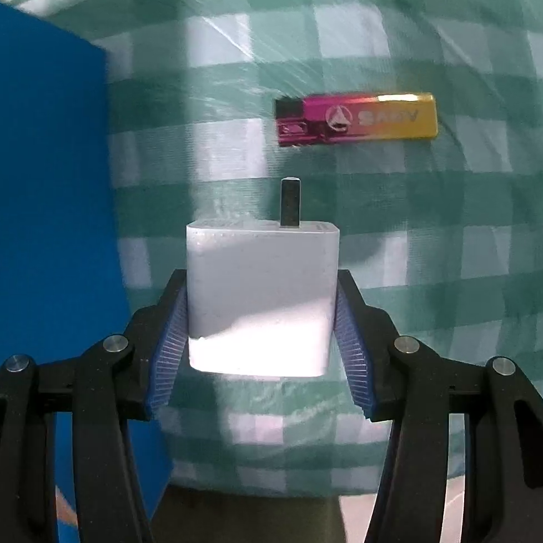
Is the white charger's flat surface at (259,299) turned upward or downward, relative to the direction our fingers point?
upward
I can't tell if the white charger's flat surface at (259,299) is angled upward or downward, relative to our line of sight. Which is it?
downward
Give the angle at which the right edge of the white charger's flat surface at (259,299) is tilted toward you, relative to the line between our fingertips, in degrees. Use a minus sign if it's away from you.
4
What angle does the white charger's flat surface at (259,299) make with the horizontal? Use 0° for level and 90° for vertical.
5°
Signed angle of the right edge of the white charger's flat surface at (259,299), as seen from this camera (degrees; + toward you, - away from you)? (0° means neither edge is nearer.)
4
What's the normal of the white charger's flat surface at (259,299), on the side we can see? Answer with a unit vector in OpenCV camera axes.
x=-0.04, y=0.27, z=-0.96
